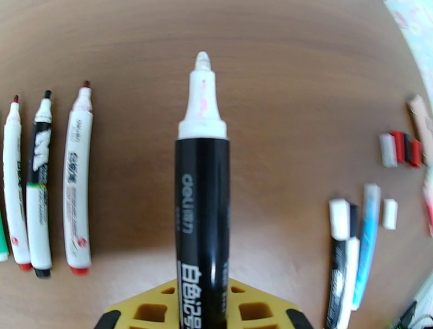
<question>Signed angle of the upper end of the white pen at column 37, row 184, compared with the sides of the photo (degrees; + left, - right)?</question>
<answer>-1</answer>
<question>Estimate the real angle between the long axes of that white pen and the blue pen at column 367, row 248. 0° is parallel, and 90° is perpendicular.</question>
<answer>5 deg</answer>
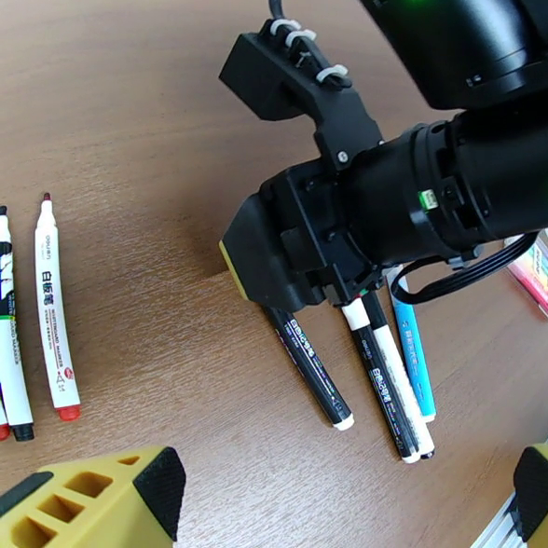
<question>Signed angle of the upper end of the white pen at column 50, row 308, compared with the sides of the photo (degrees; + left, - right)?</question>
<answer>6</answer>
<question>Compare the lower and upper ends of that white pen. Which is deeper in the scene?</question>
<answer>Upper</answer>
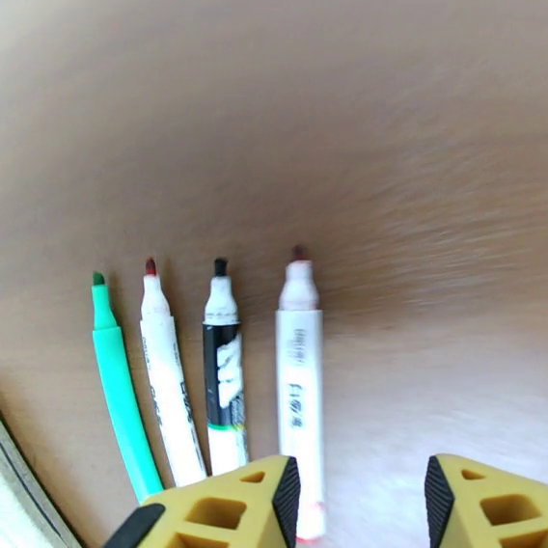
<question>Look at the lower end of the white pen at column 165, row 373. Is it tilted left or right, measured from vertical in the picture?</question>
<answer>Right</answer>
